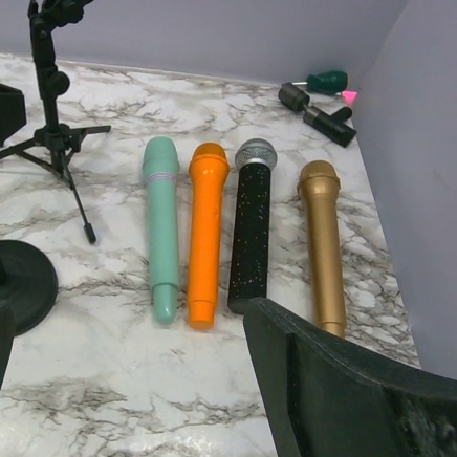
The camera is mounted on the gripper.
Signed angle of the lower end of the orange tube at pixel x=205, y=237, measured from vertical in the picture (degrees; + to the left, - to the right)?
2
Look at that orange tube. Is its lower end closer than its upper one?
yes
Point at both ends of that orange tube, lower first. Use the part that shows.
x=201, y=329 and x=209, y=143
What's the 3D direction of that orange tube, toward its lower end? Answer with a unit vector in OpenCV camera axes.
x=0.00, y=0.84, z=-0.55
